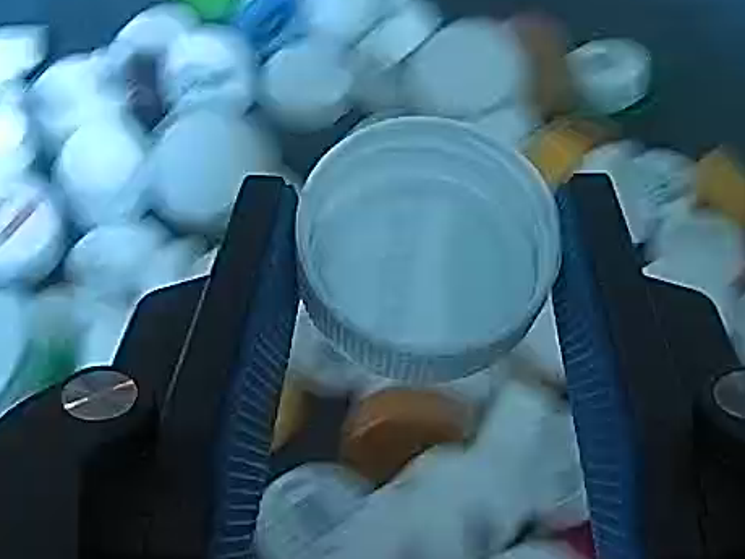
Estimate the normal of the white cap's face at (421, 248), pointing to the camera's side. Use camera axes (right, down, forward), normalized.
(0.03, -0.42, -0.91)
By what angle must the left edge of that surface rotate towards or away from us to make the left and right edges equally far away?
Turn it away from us by 5 deg.
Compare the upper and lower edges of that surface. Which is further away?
Upper.
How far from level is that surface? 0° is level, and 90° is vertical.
8 deg.
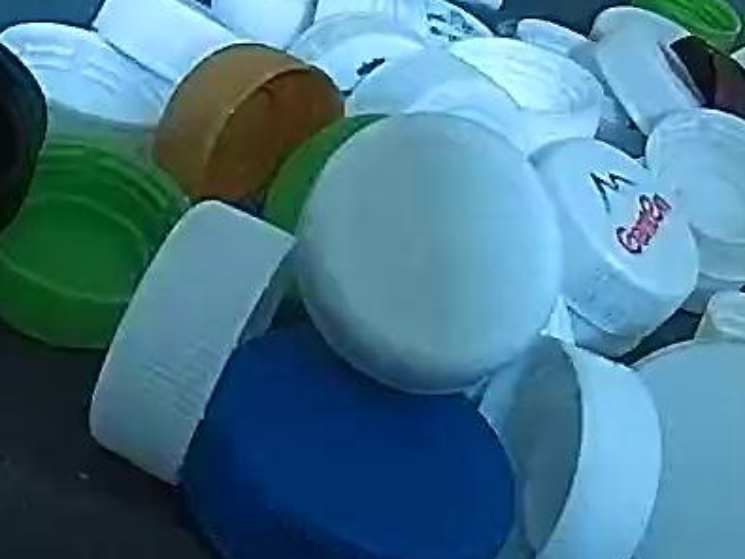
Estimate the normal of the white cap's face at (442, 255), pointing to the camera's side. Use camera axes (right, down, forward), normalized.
(0.20, -0.33, -0.92)
